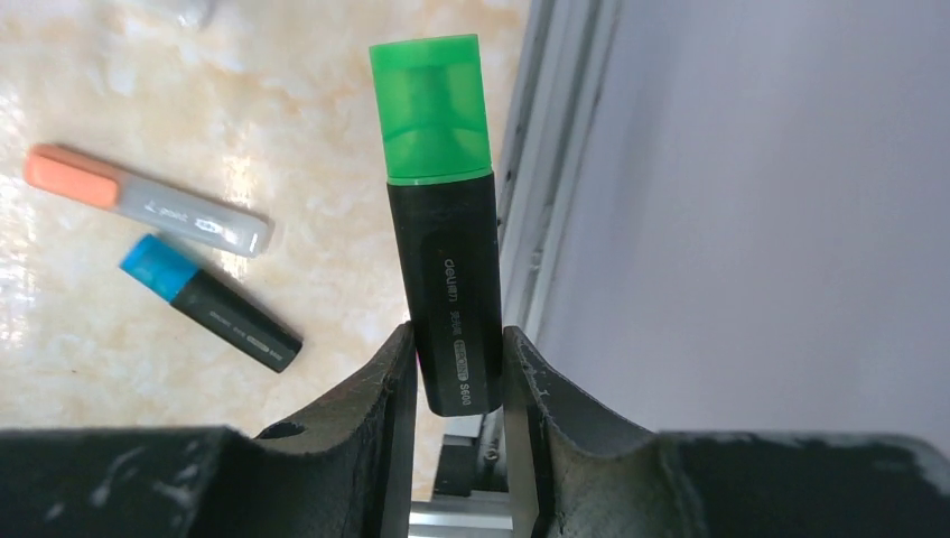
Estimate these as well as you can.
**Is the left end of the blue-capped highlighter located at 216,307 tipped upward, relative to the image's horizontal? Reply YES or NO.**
YES

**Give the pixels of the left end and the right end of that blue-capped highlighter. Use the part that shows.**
132,248 and 292,360

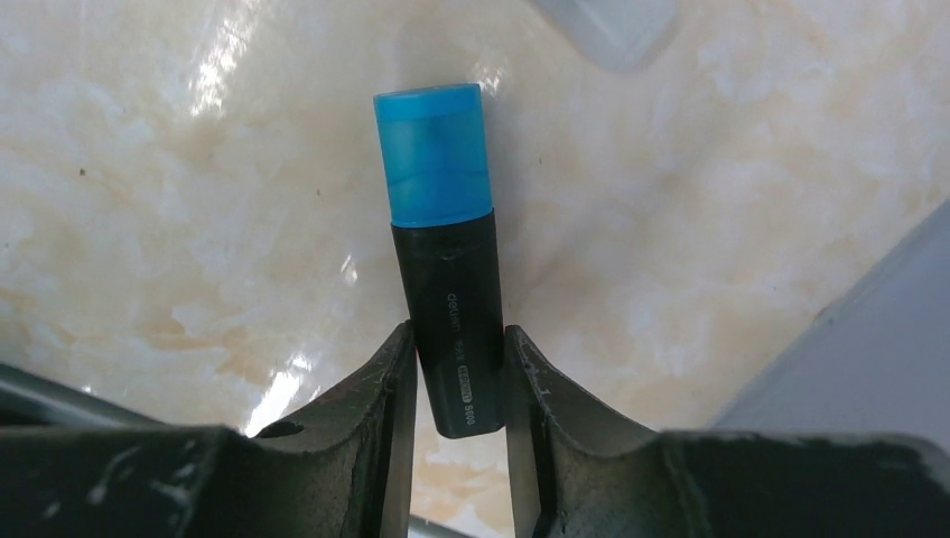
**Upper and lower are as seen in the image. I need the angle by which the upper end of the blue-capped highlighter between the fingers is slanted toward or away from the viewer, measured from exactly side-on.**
24 degrees toward the viewer

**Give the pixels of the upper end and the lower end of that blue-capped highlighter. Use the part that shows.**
428,87 and 469,436

